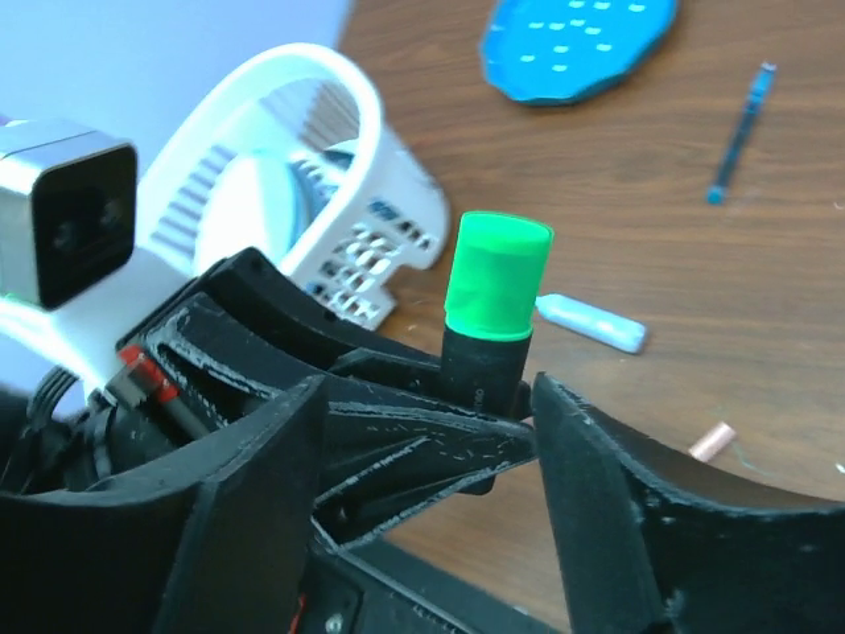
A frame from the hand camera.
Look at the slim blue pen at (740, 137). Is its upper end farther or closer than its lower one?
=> Farther.
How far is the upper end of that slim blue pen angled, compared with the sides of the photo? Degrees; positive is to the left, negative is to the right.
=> -23
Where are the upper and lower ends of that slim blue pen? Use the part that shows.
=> (771, 63) and (712, 204)
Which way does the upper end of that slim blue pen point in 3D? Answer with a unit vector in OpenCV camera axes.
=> (0.42, -0.91, 0.07)
